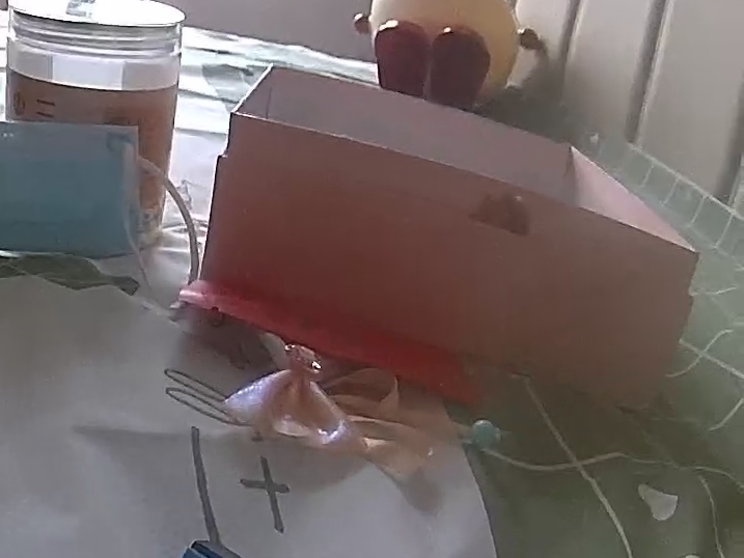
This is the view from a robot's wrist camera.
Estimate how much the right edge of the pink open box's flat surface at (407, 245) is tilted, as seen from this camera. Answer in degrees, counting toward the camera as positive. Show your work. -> Normal (right, down, forward): (0.04, 0.27, -0.96)
Result: -5
